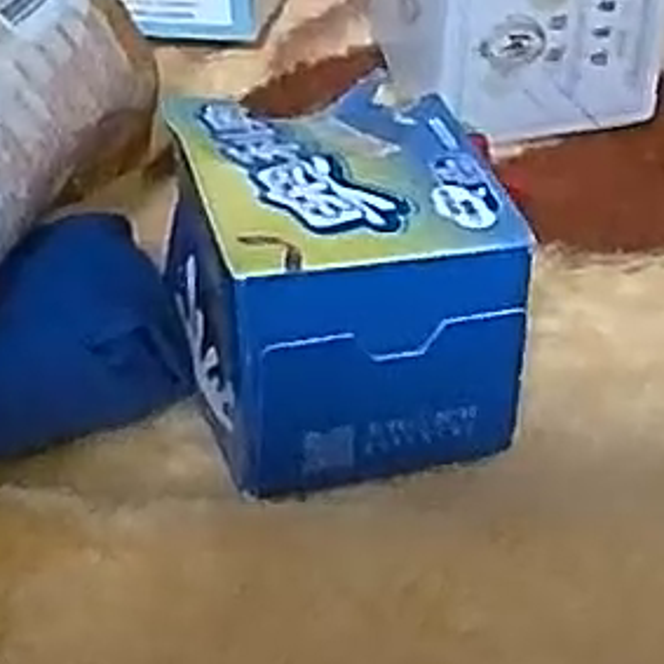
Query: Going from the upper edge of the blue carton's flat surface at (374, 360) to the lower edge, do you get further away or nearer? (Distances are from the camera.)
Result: further away
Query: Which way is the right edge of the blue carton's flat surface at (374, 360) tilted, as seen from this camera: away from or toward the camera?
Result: away from the camera
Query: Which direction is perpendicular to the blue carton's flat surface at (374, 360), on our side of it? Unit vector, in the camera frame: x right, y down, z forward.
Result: (0.25, 0.48, -0.84)
